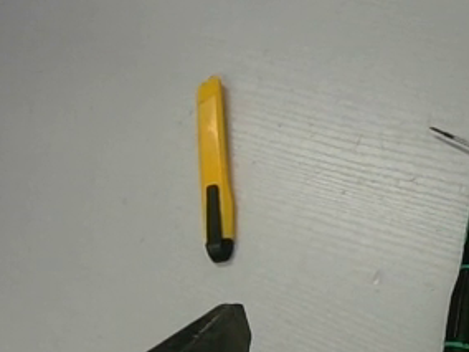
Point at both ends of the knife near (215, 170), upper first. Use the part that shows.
(208, 76) and (222, 261)
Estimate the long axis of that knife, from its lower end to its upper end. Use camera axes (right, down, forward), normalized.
(-0.07, -0.91, 0.41)
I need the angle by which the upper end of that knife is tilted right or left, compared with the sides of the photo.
4° left
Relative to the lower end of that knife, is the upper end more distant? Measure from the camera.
Yes
